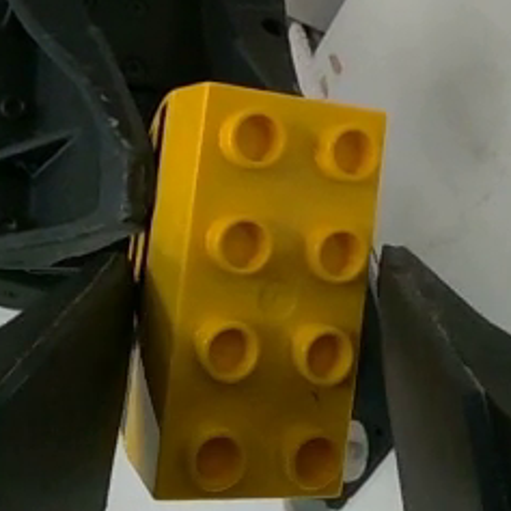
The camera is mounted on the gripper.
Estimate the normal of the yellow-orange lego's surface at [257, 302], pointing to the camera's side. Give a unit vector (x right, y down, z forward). (0.22, 0.10, -0.97)
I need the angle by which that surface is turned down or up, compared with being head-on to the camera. Down by 9 deg
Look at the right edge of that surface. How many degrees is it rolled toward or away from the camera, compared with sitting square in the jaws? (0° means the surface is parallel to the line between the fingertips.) Away by 15 deg
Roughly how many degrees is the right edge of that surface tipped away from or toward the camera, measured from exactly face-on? Away by 13 deg
